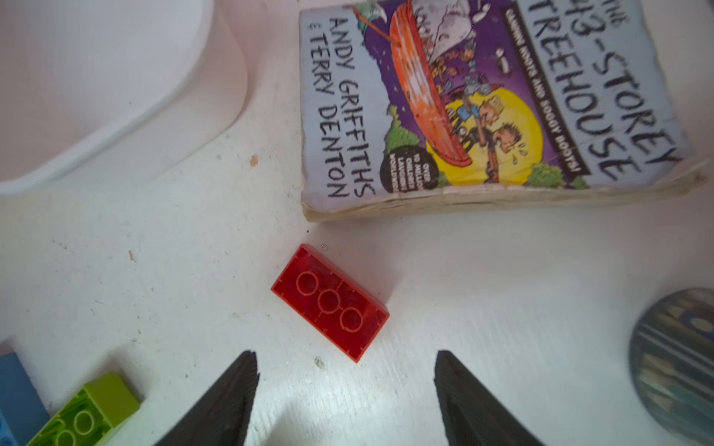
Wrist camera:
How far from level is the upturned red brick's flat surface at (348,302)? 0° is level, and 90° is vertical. 2°
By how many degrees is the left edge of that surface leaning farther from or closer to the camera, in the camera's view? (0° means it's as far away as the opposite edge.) 4° farther from the camera
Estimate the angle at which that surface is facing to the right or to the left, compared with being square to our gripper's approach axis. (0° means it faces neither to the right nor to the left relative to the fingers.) 7° to the left
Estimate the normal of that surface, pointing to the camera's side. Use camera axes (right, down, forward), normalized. x=-0.04, y=-0.10, z=-0.99
